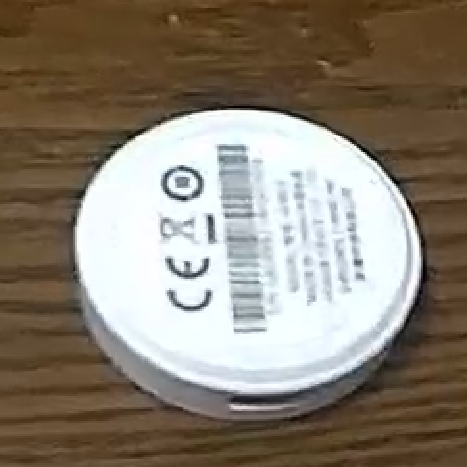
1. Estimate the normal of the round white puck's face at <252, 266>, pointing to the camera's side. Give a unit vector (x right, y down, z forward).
x=0.10, y=-0.55, z=-0.83
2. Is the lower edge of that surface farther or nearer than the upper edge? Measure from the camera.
Nearer
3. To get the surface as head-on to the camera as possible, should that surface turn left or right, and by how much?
Turn it left by 7 degrees
